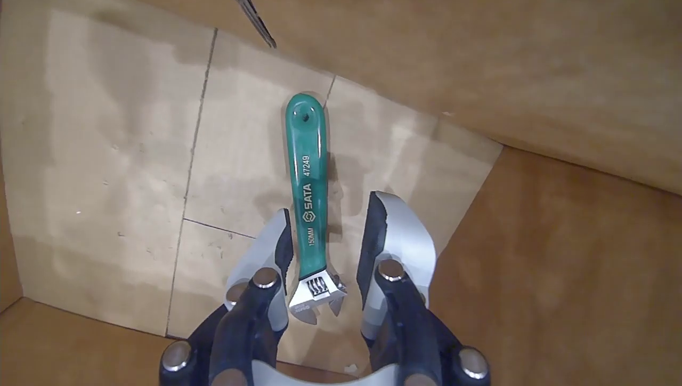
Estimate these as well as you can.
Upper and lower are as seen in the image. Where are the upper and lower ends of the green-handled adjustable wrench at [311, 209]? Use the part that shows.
[302, 93] and [320, 323]
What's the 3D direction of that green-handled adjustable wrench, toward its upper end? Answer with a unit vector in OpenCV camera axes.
x=-0.03, y=-0.95, z=-0.31
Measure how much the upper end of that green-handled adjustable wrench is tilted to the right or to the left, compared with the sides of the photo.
to the left by 4°
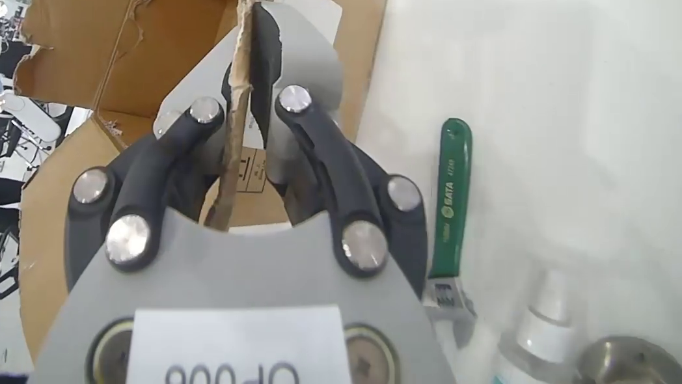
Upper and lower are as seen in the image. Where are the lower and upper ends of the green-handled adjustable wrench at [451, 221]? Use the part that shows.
[440, 341] and [456, 118]
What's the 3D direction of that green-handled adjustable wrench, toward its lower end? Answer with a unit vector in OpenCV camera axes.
x=-0.16, y=0.97, z=0.18
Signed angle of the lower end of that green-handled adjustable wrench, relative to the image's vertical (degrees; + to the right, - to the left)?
-4
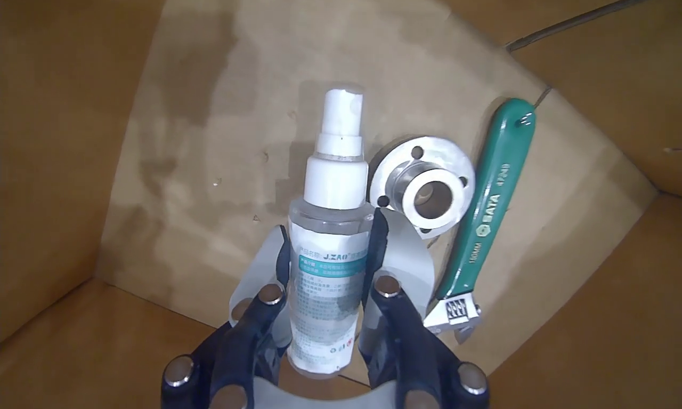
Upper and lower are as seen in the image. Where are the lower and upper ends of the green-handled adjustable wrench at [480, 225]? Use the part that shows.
[441, 336] and [519, 99]
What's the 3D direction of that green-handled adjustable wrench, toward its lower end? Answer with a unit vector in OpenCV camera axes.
x=-0.11, y=0.95, z=0.28
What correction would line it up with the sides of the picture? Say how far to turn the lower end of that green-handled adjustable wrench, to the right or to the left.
turn it to the right by 18°
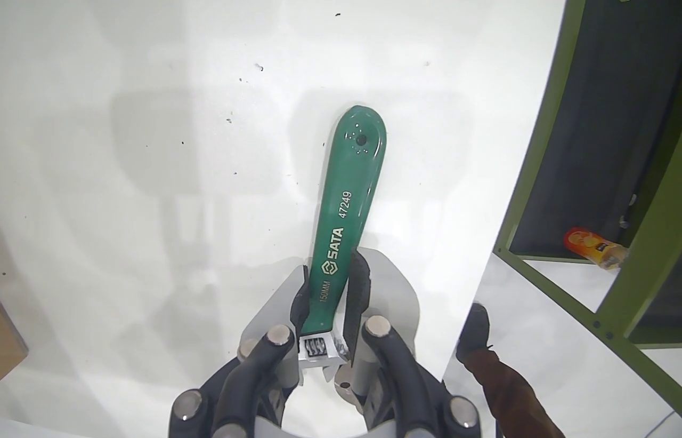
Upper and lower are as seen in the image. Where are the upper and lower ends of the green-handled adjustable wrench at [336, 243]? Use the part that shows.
[367, 107] and [308, 368]
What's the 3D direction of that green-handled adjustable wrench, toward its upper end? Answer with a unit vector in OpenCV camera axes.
x=0.22, y=-0.95, z=-0.25
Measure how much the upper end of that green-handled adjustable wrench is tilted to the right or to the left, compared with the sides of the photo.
to the right by 13°
